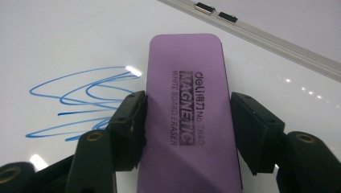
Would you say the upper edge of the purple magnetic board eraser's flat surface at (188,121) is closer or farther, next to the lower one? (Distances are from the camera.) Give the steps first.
Normal (right, down, forward): (-0.04, -0.37, -0.93)
Result: farther

